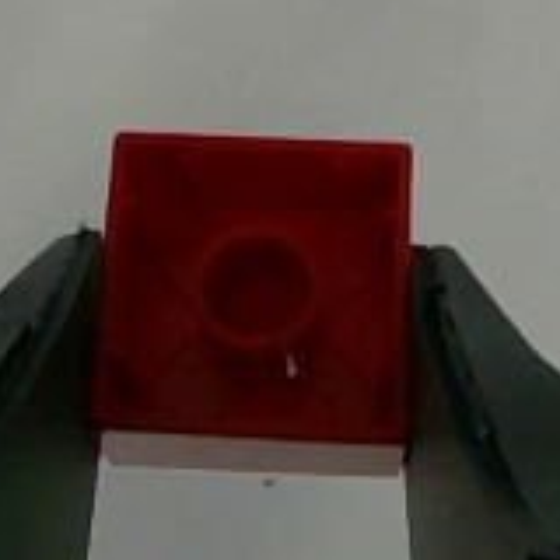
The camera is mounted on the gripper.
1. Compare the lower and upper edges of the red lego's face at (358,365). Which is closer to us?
the lower edge
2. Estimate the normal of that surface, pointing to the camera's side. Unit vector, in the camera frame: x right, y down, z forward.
x=-0.04, y=-0.25, z=-0.97
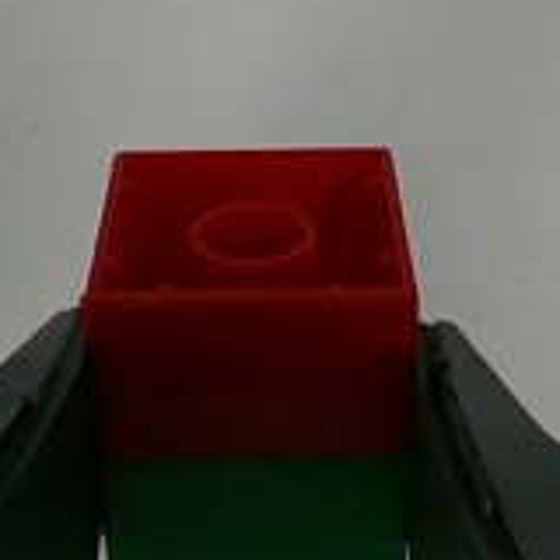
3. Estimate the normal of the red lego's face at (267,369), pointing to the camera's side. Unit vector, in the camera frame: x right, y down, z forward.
x=0.01, y=0.52, z=-0.85
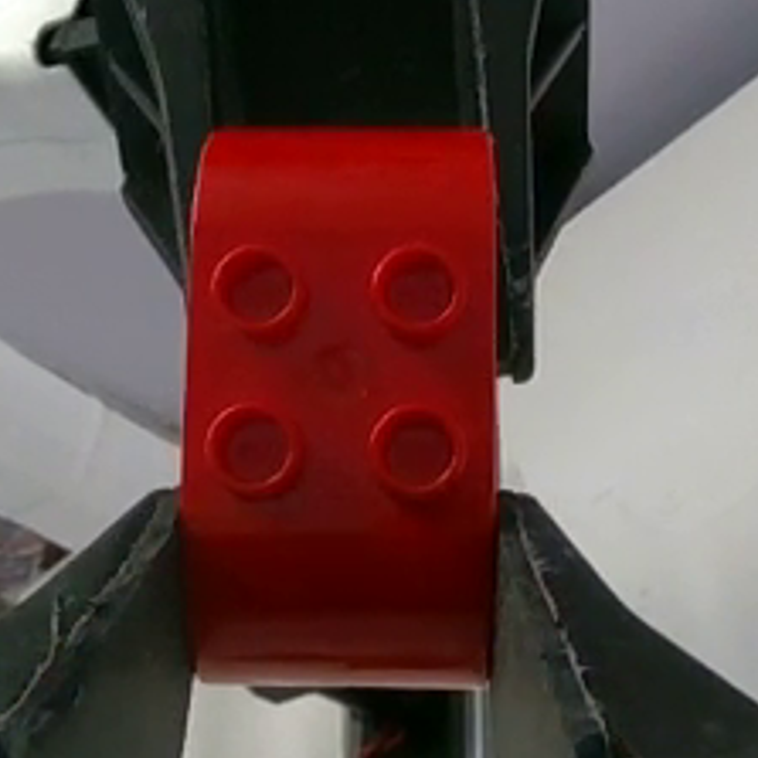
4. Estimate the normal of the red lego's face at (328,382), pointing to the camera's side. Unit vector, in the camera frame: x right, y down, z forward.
x=0.01, y=-0.14, z=-0.99
